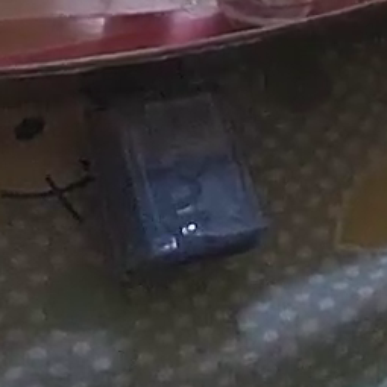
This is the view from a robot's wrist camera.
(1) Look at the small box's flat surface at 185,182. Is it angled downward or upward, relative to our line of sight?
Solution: up
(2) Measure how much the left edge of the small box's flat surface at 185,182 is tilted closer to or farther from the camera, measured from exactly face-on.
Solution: 17° closer
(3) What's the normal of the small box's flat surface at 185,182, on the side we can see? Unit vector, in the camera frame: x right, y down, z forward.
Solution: [0.29, -0.32, -0.90]
